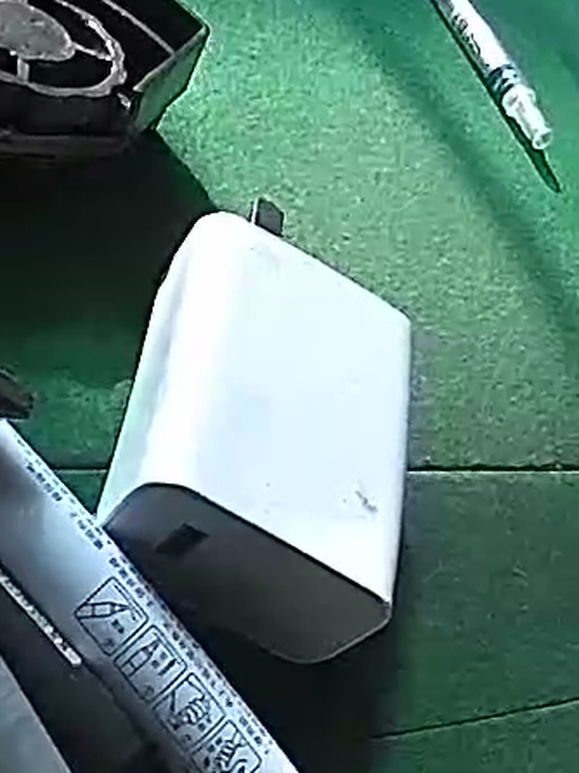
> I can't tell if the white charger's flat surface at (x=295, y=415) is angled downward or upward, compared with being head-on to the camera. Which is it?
up
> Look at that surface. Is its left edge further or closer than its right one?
closer
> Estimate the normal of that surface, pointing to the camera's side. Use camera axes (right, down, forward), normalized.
[0.51, -0.51, -0.69]
